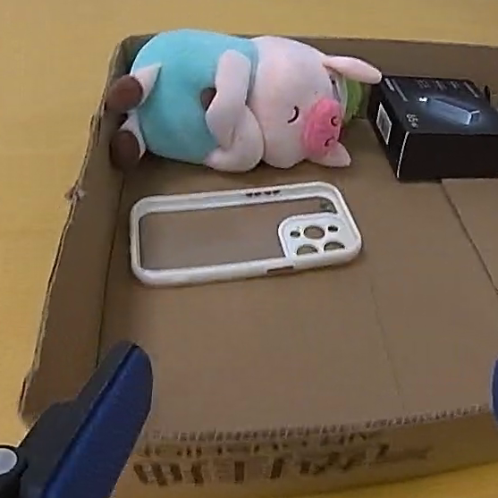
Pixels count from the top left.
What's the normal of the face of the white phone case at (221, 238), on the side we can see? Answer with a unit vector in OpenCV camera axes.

[0.04, -0.69, -0.73]

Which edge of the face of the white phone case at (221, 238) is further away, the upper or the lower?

Upper

